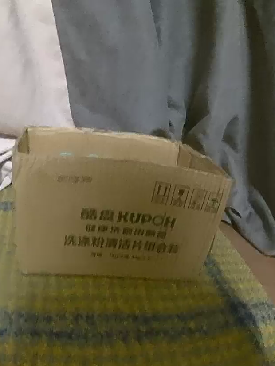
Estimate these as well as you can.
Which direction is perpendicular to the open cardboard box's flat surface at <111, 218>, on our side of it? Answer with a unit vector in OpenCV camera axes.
[0.24, 0.38, -0.89]
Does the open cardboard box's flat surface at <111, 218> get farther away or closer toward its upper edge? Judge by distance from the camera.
Closer.
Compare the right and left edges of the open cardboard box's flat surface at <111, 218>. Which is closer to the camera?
The left edge.
